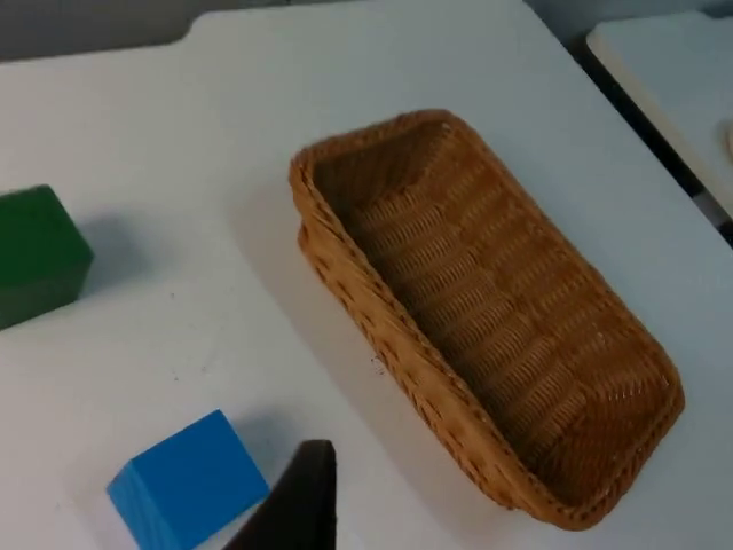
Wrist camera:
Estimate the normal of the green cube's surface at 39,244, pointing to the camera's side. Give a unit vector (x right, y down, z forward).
x=0.45, y=-0.56, z=-0.70
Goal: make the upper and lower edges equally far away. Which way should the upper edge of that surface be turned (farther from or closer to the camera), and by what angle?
Turn it 36 deg closer to the camera.
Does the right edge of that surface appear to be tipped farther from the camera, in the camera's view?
Yes.
